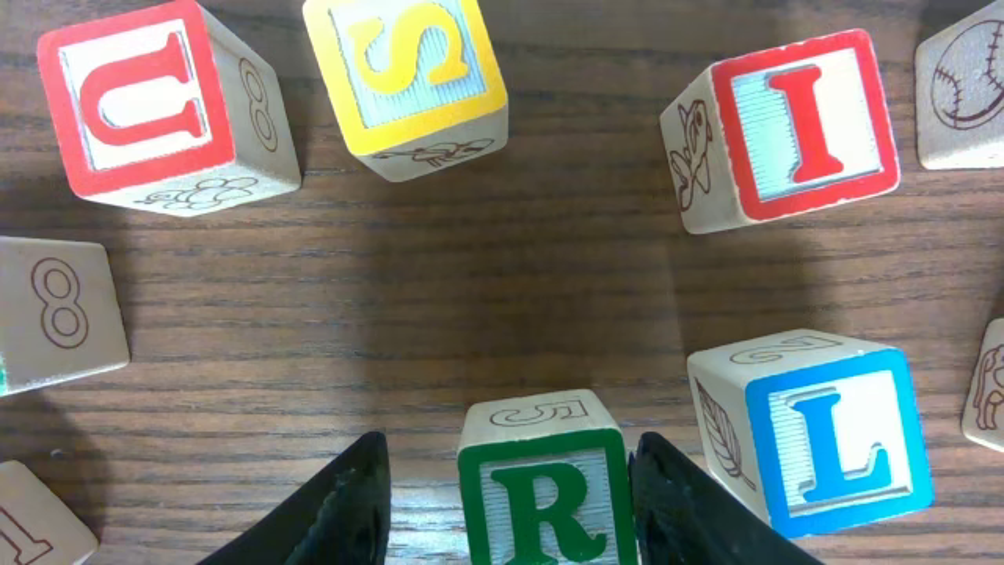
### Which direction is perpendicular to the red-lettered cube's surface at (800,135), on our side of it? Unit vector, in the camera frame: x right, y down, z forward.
(-0.01, 0.03, -1.00)

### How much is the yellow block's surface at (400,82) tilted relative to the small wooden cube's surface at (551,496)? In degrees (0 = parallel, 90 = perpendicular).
4 degrees

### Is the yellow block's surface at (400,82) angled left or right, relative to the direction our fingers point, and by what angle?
1 degree right

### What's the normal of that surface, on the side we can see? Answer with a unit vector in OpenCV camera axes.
(0.01, 0.04, -1.00)

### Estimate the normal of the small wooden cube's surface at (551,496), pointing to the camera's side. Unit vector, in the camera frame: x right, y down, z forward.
(0.01, -0.04, -1.00)

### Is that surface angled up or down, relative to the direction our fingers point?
Up

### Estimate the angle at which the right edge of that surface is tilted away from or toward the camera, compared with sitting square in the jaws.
1 degree away

